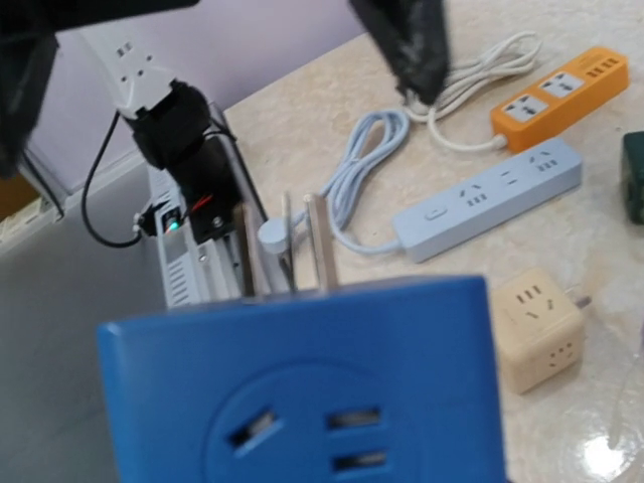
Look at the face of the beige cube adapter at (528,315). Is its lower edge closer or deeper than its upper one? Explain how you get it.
Normal (right, down, forward): (-0.37, -0.62, -0.70)
Result: closer

